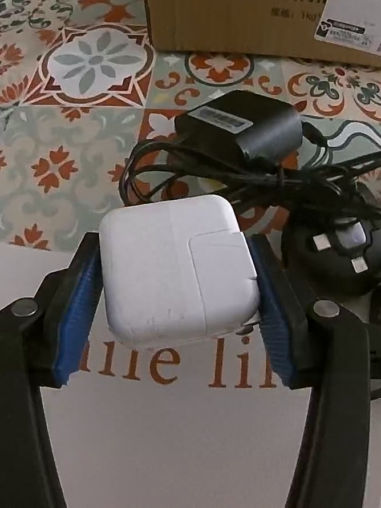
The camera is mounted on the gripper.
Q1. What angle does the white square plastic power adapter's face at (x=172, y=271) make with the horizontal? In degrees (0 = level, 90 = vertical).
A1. 2°.

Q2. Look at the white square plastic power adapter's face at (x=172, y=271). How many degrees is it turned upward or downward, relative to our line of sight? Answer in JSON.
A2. {"direction": "up", "degrees": 20}

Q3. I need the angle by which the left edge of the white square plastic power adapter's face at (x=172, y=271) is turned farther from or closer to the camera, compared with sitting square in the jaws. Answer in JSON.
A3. {"direction": "farther", "degrees": 2}

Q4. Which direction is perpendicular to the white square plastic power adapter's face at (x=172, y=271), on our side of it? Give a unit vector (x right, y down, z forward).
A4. (0.02, -0.38, -0.92)

